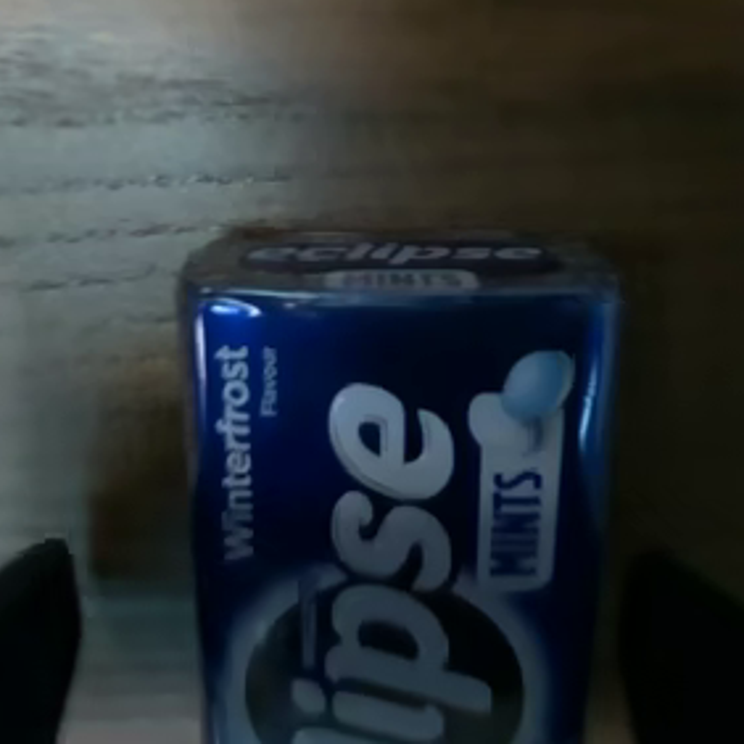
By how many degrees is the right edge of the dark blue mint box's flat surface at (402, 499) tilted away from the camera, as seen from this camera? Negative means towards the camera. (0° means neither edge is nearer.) 2
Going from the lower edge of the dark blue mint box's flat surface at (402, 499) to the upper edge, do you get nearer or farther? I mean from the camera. Nearer.
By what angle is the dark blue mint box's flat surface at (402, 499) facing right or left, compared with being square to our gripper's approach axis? Left by 1°.
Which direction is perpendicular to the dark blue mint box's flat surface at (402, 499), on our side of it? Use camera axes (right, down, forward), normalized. [-0.01, 0.32, -0.95]
